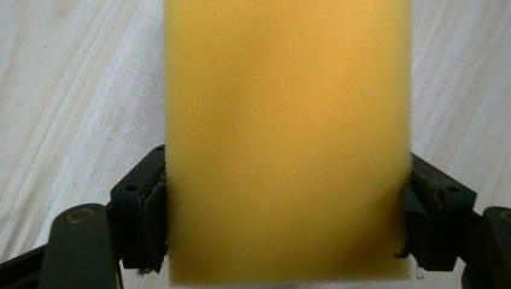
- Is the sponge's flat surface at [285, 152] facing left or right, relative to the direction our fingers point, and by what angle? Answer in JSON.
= {"direction": "right", "degrees": 1}
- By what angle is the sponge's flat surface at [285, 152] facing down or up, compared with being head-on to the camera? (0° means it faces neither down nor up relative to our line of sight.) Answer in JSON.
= {"direction": "down", "degrees": 4}
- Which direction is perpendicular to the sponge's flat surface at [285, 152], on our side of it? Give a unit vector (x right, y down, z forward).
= [0.02, 0.05, -1.00]
